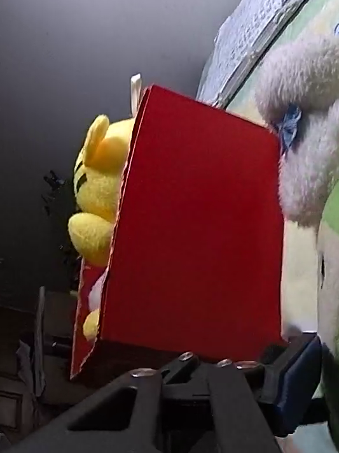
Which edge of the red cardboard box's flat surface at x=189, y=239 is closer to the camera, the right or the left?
left
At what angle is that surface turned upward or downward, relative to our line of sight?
up by 21 degrees
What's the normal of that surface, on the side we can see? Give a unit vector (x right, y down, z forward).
x=0.31, y=-0.36, z=-0.88
